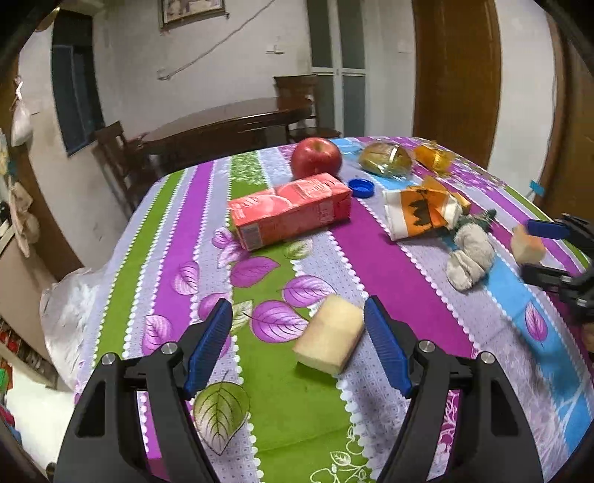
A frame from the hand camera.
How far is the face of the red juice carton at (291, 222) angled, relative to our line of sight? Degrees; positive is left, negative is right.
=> -24
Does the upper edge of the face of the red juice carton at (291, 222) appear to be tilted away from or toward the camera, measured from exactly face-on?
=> Toward
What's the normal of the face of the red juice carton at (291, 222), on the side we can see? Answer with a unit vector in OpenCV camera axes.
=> x=0.38, y=0.51, z=-0.77
